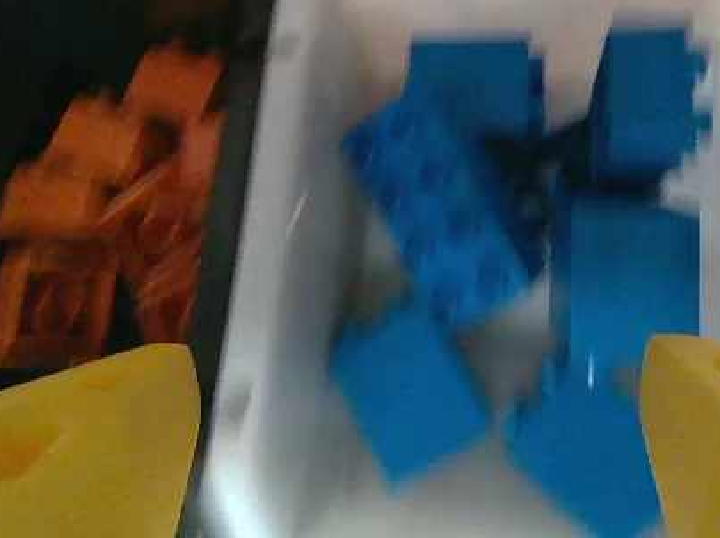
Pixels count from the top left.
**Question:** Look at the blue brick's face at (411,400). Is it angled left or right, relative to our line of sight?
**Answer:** Left.

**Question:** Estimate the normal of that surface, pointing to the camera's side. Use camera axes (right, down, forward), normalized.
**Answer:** [-0.25, -0.11, -0.96]

